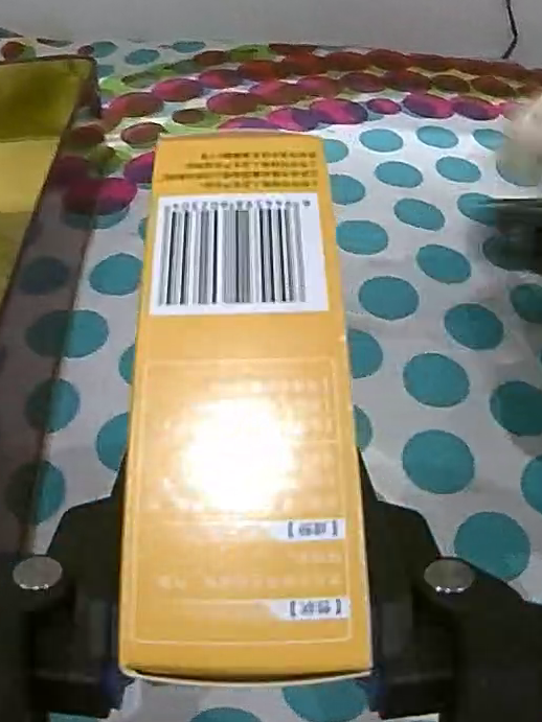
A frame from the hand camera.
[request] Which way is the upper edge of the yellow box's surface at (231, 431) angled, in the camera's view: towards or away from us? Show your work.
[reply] Normal (right, down, forward): (0.01, -0.41, -0.91)
Result: away
